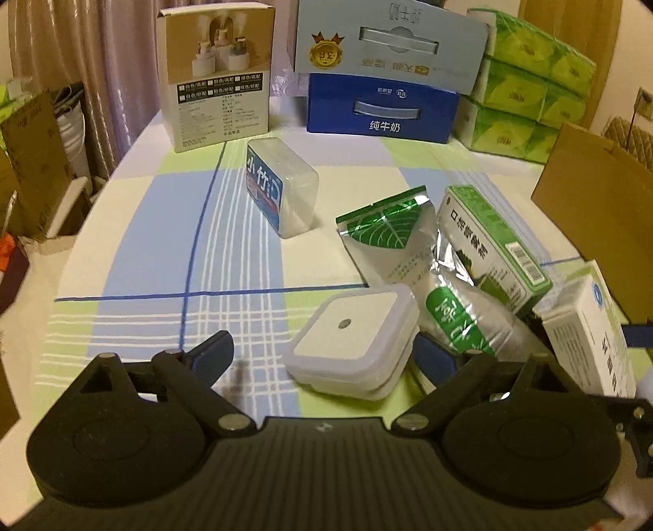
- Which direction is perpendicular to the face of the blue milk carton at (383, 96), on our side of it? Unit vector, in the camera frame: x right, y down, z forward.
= x=0.14, y=0.71, z=-0.69
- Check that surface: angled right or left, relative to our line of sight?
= right
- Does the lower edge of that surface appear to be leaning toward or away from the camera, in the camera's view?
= away
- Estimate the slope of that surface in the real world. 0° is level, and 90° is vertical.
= 87°
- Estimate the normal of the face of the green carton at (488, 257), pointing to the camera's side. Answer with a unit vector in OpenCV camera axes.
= x=-0.95, y=0.17, z=-0.28
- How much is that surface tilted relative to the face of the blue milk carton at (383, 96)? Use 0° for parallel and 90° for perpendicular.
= 80°
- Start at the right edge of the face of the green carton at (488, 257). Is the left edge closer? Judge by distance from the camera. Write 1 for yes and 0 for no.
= 0
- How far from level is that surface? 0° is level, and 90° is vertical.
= 90°
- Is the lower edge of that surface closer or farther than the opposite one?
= farther
